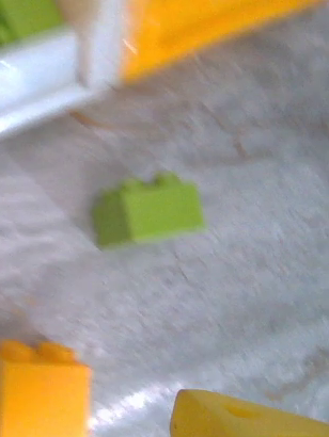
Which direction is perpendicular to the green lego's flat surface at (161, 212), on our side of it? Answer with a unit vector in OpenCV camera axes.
(0.52, -0.14, -0.84)
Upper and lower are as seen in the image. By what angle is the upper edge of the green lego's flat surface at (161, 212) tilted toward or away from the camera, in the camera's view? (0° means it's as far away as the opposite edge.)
10 degrees away
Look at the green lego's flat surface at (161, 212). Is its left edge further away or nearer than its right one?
nearer
